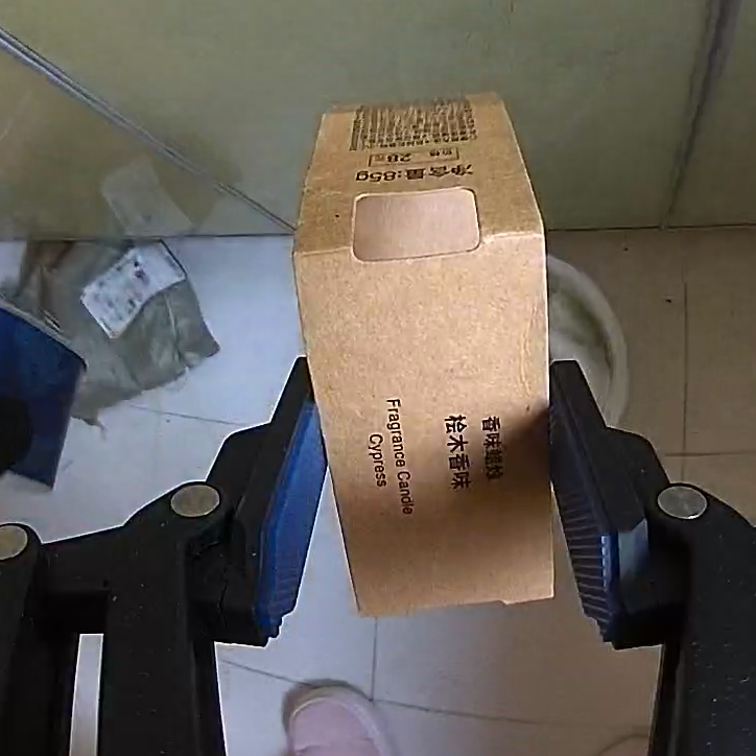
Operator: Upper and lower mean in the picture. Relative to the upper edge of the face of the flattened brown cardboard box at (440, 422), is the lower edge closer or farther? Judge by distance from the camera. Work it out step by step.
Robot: Normal (right, down, forward): [-0.03, 0.47, -0.88]
Result: Farther
